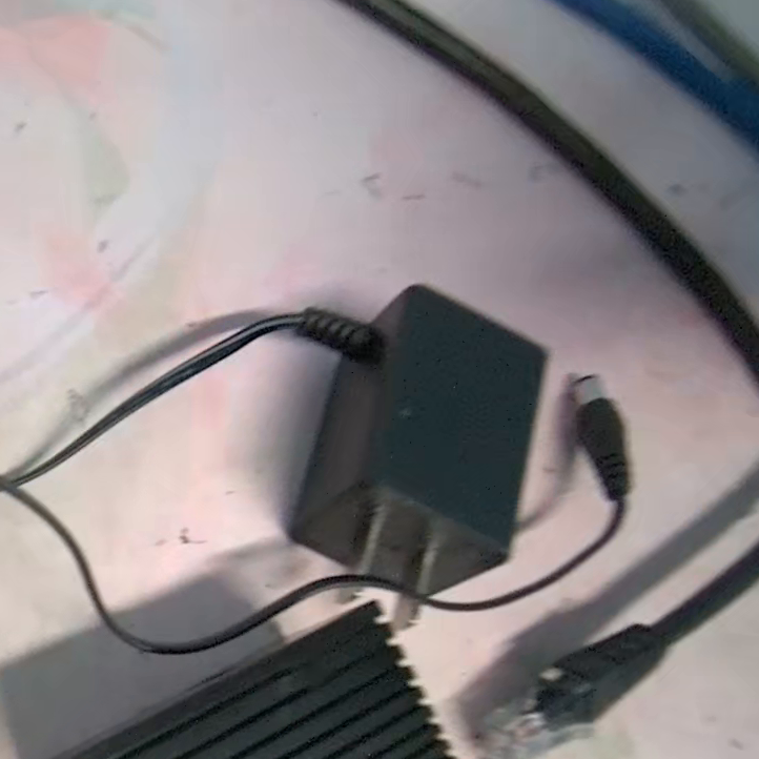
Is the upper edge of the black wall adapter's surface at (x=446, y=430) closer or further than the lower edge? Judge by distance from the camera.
further

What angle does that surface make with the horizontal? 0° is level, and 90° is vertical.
0°

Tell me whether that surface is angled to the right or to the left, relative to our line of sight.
right

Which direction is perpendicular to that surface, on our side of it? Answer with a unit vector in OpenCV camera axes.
x=0.58, y=-0.51, z=-0.64

